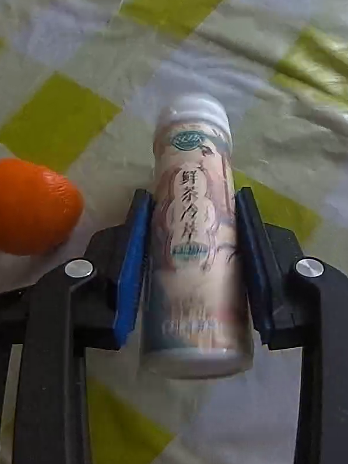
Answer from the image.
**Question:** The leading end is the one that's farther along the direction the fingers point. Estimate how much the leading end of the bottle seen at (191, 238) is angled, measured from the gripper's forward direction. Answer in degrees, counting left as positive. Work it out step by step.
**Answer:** Ends: upper (188, 94); lower (194, 379)
Axis, lower to upper (right, down, forward): x=0.01, y=-0.90, z=0.44
Fingers: x=0.04, y=-0.55, z=0.83
Result: 1

